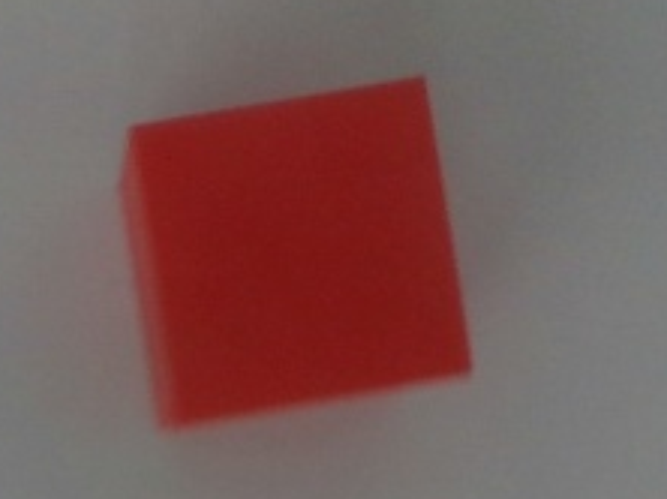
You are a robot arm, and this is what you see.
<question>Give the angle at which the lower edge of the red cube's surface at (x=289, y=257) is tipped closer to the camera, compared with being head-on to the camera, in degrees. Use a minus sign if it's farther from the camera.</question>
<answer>5</answer>
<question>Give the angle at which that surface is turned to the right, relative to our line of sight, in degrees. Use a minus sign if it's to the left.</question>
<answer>6</answer>
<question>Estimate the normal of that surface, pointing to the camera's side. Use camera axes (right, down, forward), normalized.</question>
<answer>(0.14, -0.09, -0.99)</answer>
